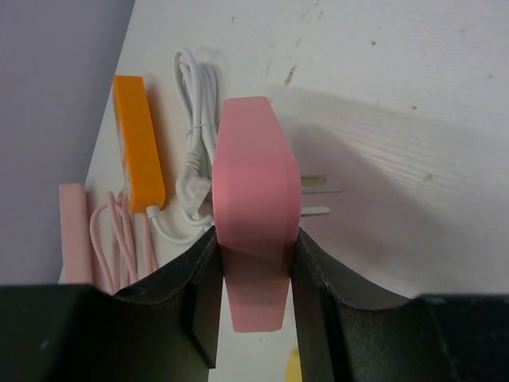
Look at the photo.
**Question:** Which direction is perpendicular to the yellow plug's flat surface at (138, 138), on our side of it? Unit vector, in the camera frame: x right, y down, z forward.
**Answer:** (0.38, -0.40, -0.83)

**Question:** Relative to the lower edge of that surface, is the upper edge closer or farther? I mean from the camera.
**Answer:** farther

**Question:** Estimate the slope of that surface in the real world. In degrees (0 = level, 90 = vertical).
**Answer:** 64°

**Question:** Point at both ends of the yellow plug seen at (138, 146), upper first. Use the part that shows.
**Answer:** (126, 75) and (149, 211)

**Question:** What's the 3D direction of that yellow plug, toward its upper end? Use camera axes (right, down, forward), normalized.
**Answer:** (-0.26, -0.91, 0.31)

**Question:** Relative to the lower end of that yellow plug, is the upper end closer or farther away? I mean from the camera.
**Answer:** farther away

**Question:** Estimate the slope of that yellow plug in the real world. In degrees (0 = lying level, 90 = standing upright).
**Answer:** 0°

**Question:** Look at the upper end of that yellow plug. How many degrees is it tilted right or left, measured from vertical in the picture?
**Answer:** 9° left

